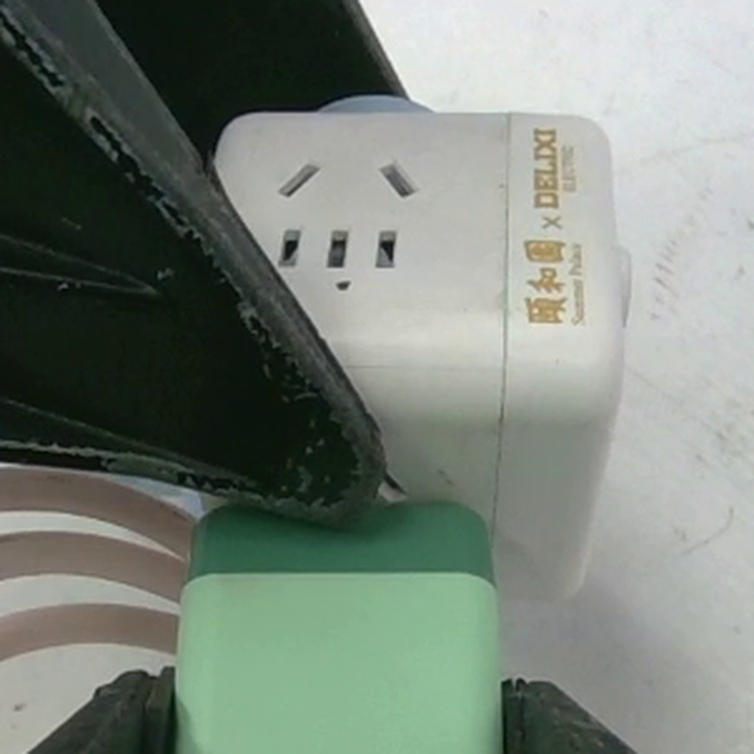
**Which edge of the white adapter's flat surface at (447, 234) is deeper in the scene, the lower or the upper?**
Upper

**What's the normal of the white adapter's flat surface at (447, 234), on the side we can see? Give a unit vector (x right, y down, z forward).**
[-0.02, -0.65, -0.76]

